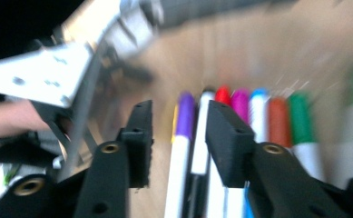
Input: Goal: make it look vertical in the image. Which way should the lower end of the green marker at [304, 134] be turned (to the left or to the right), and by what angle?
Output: turn it 12 deg to the left
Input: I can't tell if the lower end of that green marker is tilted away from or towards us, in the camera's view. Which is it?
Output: towards us
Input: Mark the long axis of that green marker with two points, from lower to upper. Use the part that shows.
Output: [313, 180] and [295, 92]
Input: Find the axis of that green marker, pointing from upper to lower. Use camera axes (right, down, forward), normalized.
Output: (-0.02, 0.94, -0.34)
